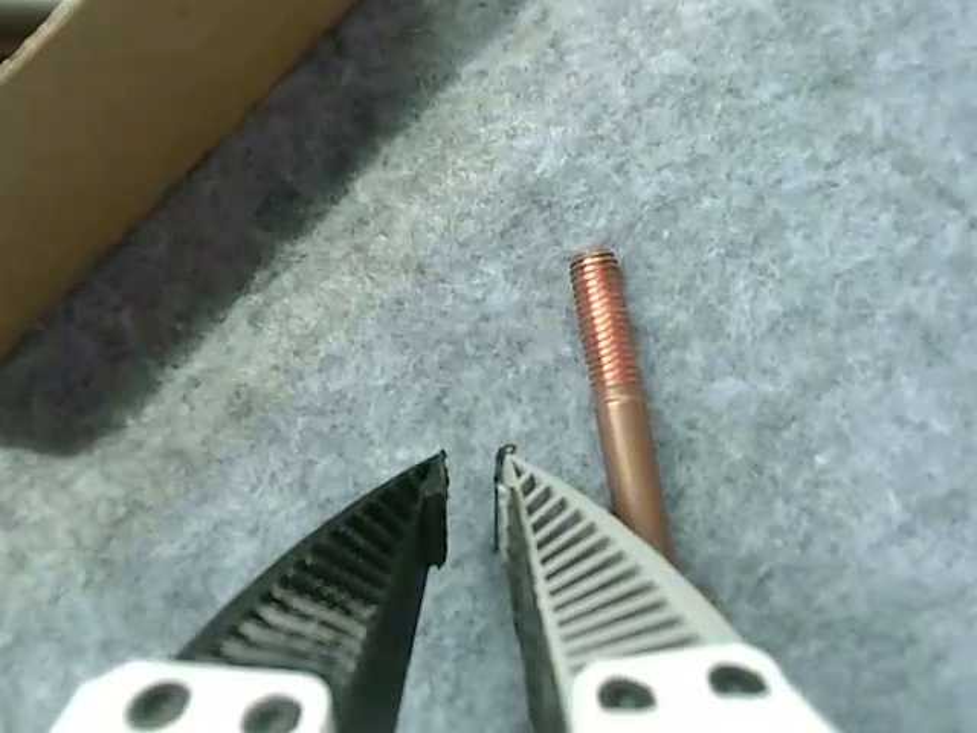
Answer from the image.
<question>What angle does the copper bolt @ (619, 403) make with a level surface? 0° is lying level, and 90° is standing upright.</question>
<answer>1°</answer>
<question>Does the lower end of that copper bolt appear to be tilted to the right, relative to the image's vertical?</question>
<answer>Yes</answer>
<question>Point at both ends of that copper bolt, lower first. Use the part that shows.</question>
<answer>(651, 562) and (590, 250)</answer>
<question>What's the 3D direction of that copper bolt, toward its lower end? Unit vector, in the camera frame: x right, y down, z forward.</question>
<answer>x=0.16, y=0.98, z=-0.14</answer>
